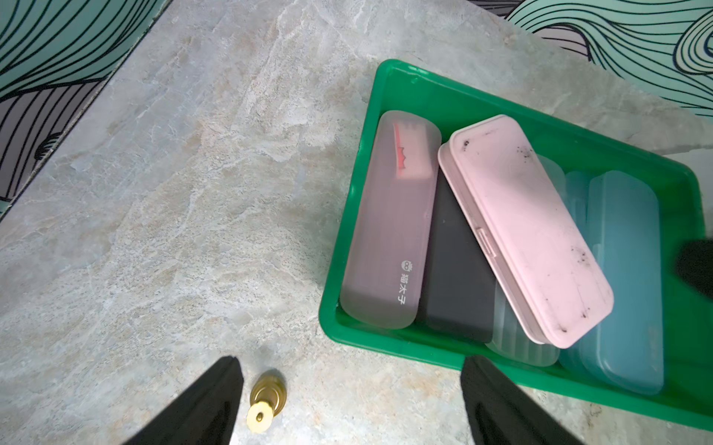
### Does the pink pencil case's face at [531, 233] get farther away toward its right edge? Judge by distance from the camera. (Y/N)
Y

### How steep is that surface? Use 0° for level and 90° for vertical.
1 degree

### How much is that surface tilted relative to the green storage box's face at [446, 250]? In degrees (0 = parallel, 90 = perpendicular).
4 degrees

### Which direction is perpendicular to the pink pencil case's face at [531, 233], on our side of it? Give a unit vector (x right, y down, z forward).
(0.18, -0.29, -0.94)

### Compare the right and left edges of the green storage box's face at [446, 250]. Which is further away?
right

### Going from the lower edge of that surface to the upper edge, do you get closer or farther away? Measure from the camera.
farther away

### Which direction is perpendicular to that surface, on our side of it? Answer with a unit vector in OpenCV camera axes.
(0.10, -0.29, -0.95)

